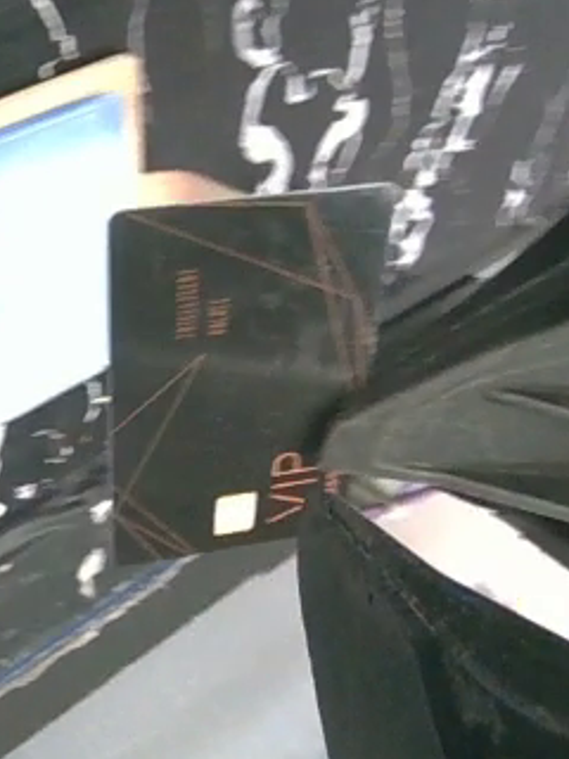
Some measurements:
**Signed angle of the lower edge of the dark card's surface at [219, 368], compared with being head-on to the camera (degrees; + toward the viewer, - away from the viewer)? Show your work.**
Normal (right, down, forward): [0.34, 0.53, -0.78]
Result: -33

